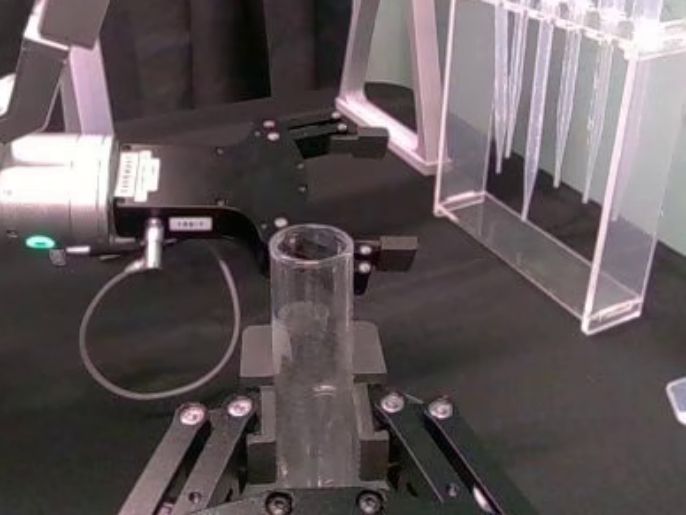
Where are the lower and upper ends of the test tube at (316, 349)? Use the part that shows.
(316, 487) and (316, 225)

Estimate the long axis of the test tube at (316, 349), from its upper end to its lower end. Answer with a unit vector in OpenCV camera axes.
[-0.01, 0.96, 0.27]

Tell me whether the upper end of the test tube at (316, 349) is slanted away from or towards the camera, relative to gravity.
away

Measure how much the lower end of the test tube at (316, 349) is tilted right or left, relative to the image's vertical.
0°

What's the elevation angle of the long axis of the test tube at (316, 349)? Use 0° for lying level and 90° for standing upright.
70°

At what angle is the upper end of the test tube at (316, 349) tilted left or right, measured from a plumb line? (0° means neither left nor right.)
0°

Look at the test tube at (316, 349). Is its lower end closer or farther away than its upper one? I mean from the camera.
farther away

